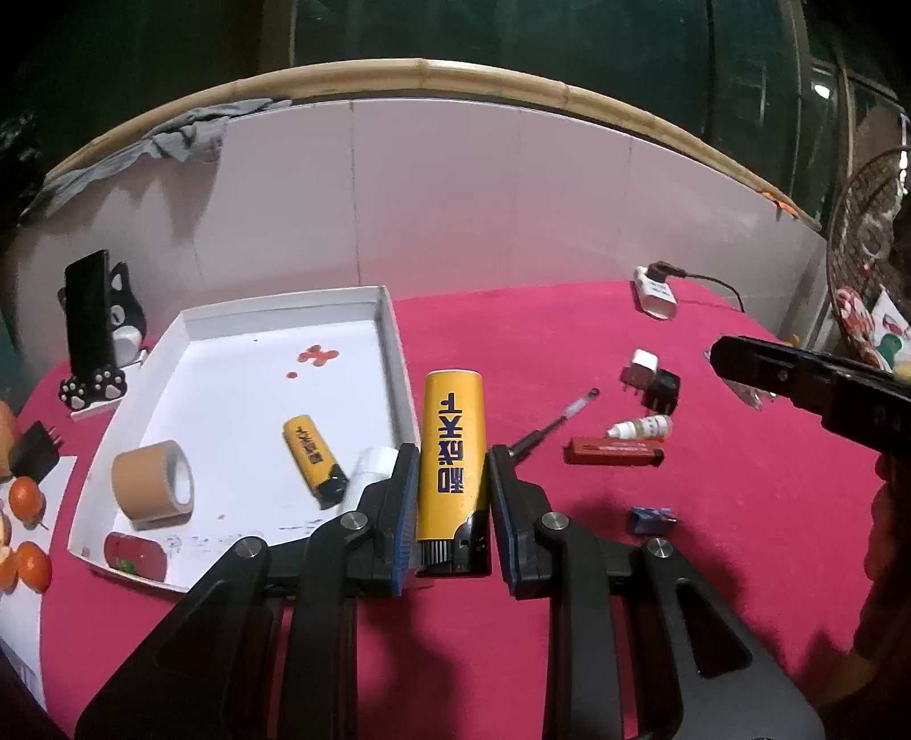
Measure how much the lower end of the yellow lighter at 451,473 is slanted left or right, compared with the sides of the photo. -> 0 degrees.
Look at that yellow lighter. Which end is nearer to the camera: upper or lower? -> Lower.
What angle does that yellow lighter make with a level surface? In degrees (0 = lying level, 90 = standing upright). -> 16 degrees.
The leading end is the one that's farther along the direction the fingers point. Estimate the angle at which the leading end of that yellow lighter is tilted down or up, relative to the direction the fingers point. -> Up by 40 degrees.
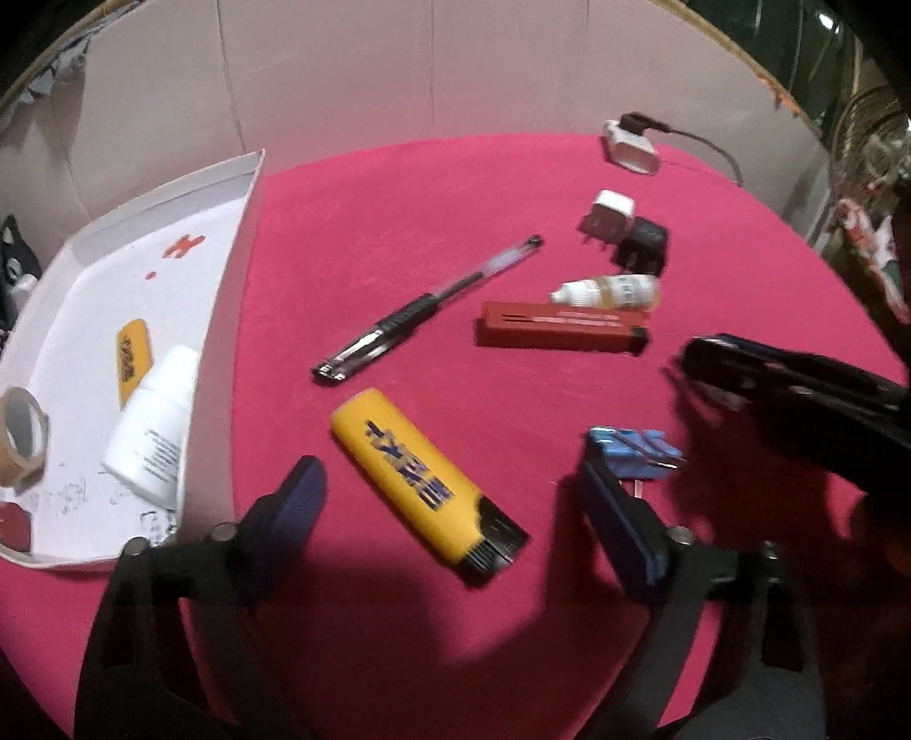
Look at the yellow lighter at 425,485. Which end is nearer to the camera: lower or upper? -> Lower.
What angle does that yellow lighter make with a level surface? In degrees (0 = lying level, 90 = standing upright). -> 0 degrees.
